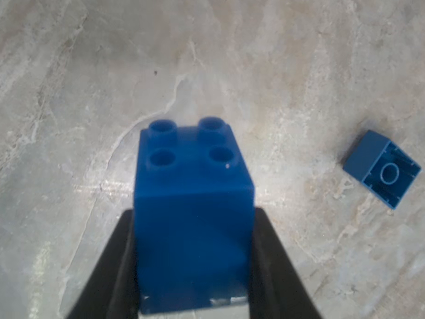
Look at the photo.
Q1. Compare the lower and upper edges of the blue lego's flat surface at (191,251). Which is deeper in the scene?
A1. lower

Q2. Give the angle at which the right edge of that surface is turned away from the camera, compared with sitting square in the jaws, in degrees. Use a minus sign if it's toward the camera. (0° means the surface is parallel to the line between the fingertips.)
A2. -1

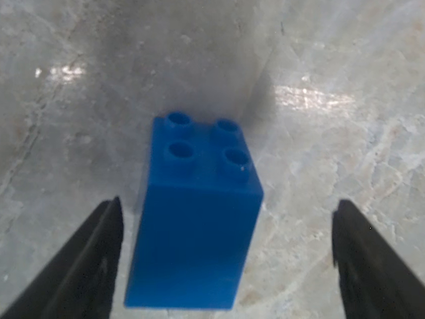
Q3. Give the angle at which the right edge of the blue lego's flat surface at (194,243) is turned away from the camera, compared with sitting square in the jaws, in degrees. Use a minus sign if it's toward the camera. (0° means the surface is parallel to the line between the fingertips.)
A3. 6

